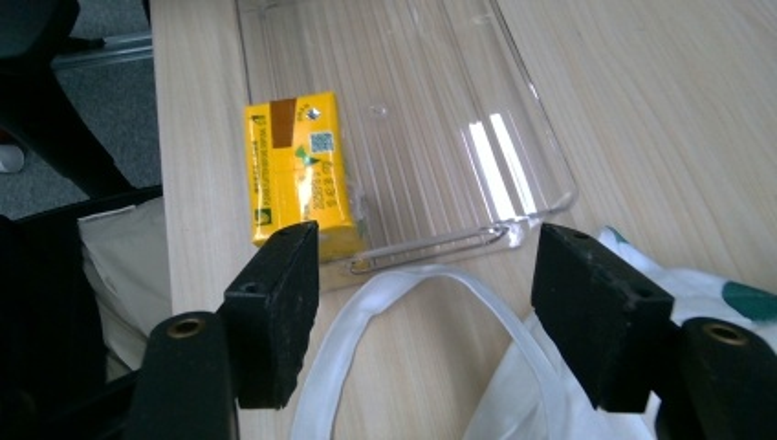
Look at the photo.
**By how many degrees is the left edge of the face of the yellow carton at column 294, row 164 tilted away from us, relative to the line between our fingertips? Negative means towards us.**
2

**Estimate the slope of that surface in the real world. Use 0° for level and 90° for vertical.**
1 degree

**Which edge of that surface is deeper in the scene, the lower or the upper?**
Upper

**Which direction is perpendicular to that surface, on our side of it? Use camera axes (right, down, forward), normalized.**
[-0.03, -0.33, -0.94]

